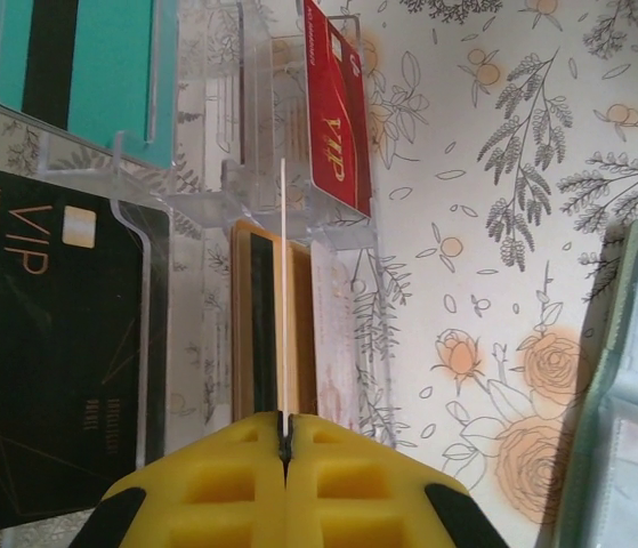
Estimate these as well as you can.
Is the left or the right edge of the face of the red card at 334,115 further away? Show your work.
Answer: Normal (right, down, forward): [0.83, -0.14, -0.54]
Result: Right.
